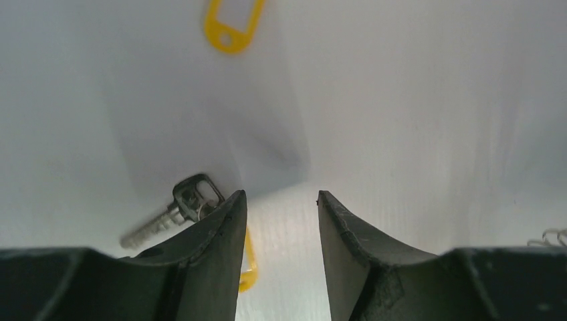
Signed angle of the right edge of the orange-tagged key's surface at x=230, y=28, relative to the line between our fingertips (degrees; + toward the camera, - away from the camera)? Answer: -19
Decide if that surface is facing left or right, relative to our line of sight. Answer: Right.
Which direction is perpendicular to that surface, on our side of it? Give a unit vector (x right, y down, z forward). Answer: x=0.32, y=0.23, z=-0.92
